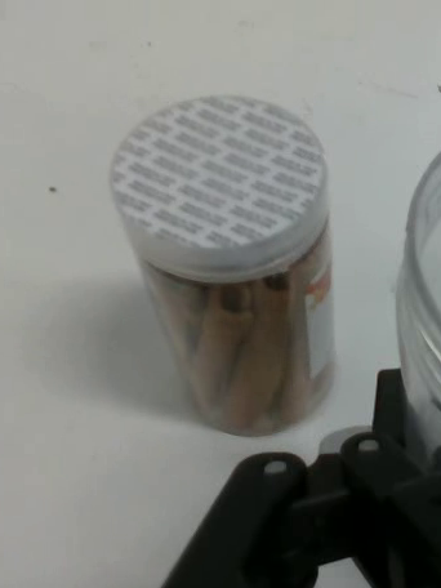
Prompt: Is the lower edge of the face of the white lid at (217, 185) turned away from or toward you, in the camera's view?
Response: toward me

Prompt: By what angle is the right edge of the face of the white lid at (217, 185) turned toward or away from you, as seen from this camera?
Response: toward me by 9°

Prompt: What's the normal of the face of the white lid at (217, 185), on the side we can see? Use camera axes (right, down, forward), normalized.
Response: (-0.13, -0.56, -0.82)

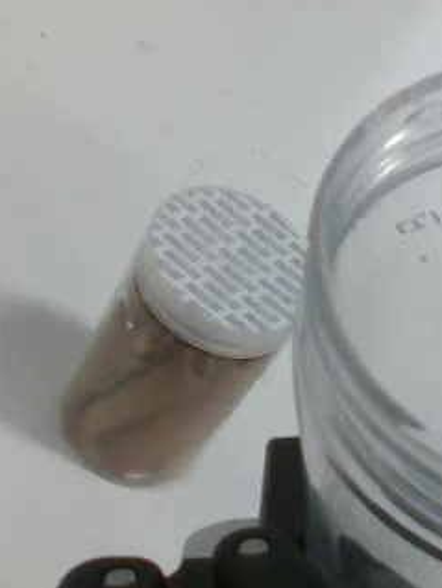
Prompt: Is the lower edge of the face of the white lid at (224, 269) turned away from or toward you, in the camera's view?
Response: toward me

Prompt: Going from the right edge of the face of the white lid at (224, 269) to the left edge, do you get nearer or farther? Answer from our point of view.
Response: nearer

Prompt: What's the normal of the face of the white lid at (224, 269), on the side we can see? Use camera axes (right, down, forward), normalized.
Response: (0.37, -0.56, -0.74)

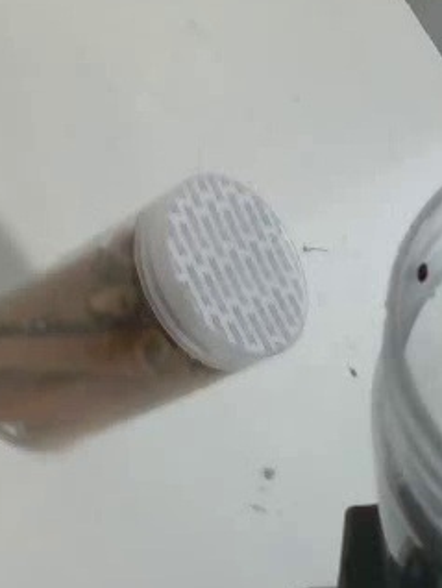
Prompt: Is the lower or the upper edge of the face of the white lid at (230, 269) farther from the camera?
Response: the upper edge

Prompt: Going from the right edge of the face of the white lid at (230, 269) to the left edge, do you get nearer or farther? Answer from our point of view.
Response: nearer

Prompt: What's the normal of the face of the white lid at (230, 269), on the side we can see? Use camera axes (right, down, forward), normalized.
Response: (0.68, -0.35, -0.65)

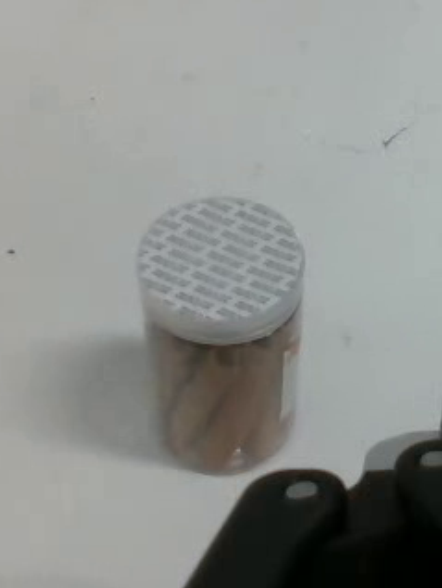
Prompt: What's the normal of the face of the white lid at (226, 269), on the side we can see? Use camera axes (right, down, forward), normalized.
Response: (-0.02, -0.59, -0.81)

